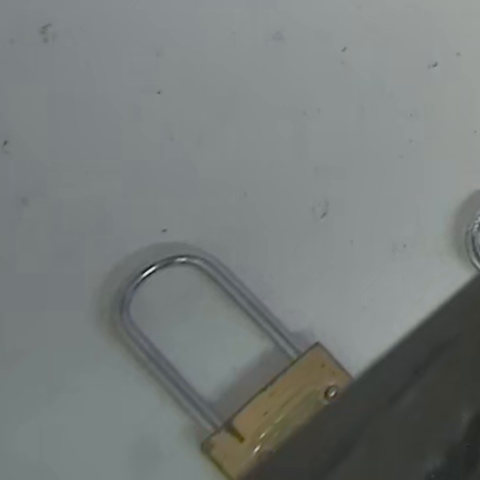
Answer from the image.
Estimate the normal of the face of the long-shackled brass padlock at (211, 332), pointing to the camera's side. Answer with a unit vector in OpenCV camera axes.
[-0.01, -0.29, -0.96]
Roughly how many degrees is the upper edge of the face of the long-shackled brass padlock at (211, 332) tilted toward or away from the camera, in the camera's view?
Away from the camera by 13 degrees.
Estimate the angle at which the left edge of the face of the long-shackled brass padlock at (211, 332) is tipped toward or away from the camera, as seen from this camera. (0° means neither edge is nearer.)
Away from the camera by 2 degrees.
